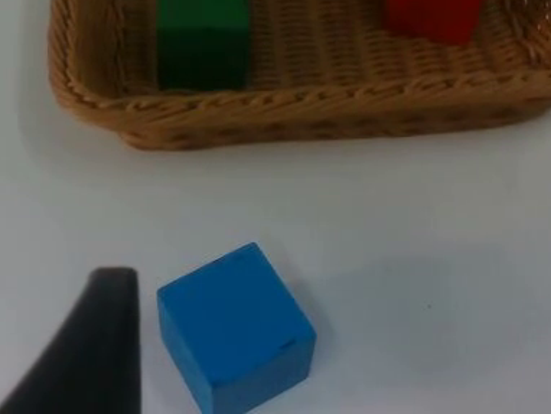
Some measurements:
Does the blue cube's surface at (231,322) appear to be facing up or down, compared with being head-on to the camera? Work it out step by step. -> Normal (right, down, forward): x=0.06, y=-0.52, z=-0.85
Result: up
